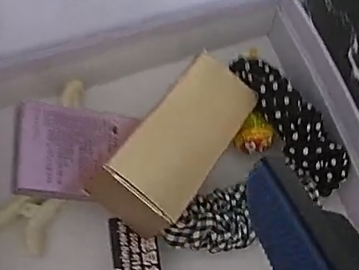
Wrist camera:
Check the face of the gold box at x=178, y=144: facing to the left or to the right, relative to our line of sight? Right
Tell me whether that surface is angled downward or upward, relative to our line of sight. Up
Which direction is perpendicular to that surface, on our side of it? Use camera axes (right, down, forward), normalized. x=0.46, y=-0.38, z=-0.80
